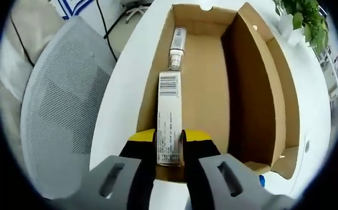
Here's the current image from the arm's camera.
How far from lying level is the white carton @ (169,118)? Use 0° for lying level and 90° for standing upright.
4 deg
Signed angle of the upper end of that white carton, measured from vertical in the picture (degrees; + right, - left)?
0
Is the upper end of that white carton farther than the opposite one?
yes
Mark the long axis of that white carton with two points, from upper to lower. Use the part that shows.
(169,71) and (169,165)
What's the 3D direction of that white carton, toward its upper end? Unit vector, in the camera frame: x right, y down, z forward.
[0.00, -0.94, 0.34]
